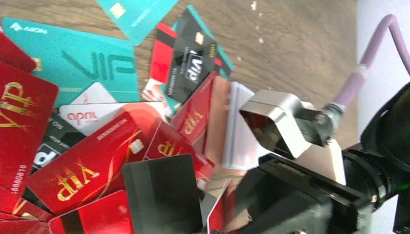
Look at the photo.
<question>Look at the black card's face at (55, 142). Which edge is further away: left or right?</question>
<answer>The right edge.</answer>
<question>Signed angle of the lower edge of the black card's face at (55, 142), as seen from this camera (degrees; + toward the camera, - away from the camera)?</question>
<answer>4</answer>
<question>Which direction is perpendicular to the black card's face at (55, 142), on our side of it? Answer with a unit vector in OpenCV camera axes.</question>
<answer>(0.73, -0.13, -0.67)</answer>
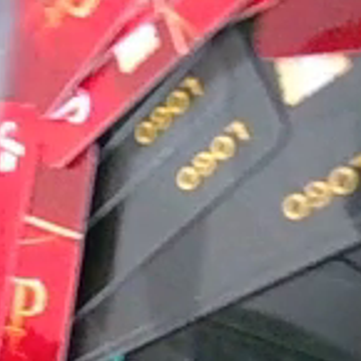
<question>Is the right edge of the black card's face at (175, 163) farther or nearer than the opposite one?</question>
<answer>Nearer.</answer>
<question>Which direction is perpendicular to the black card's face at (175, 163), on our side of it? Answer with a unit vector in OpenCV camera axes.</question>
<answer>(-0.67, -0.13, -0.73)</answer>
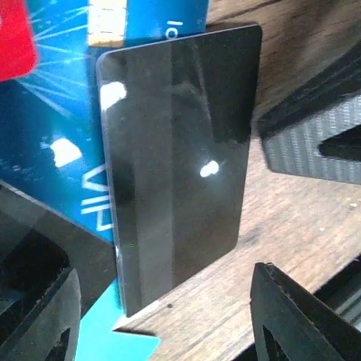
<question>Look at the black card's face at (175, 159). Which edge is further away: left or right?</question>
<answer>The right edge.</answer>
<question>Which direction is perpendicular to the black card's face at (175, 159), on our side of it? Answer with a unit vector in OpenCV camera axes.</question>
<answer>(0.62, 0.43, -0.66)</answer>
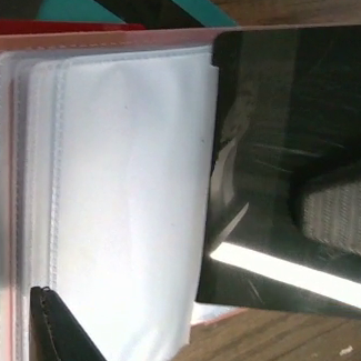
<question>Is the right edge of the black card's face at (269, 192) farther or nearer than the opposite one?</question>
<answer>Farther.</answer>
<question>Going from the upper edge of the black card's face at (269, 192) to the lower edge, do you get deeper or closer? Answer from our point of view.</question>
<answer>Deeper.</answer>
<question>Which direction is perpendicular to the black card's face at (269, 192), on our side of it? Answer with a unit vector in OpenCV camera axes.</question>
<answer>(0.20, 0.32, -0.93)</answer>
